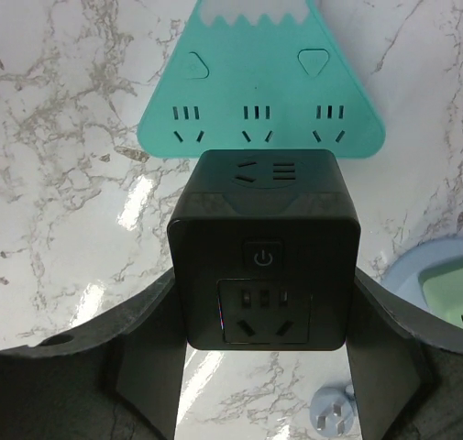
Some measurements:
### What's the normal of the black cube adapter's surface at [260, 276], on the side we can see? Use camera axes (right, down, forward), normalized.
[-0.10, 0.50, -0.86]

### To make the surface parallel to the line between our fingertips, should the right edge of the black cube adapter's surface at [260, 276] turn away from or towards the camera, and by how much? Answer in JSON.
{"turn": "away", "degrees": 1}

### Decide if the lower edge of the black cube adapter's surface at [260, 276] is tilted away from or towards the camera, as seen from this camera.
Away.

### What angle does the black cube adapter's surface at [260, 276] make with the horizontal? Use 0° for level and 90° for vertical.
12°.

